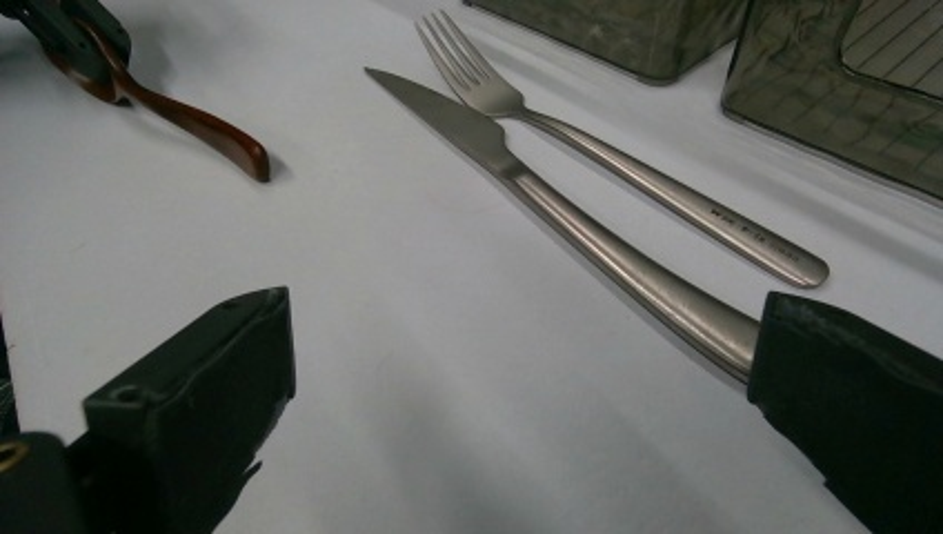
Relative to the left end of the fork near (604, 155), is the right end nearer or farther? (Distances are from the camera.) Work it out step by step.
Ends: right (821, 282); left (408, 41)
Axis, left to right (right, down, forward): (0.61, 0.57, -0.54)
Result: nearer
